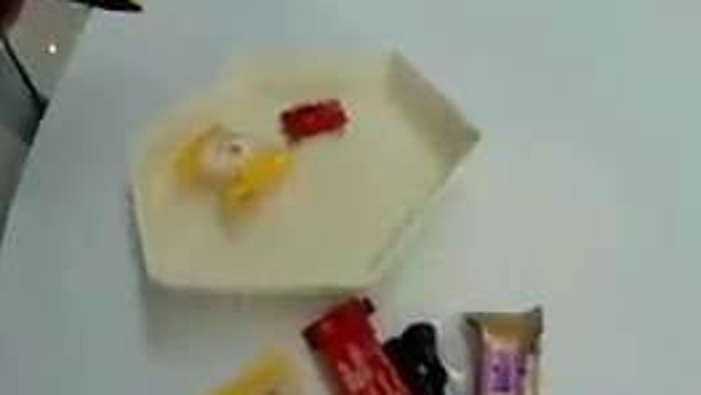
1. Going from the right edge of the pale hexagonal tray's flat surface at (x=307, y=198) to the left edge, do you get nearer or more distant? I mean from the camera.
More distant
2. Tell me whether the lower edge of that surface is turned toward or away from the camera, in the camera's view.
Toward the camera
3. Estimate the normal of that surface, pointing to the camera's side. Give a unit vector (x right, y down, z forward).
(-0.14, -0.68, -0.72)
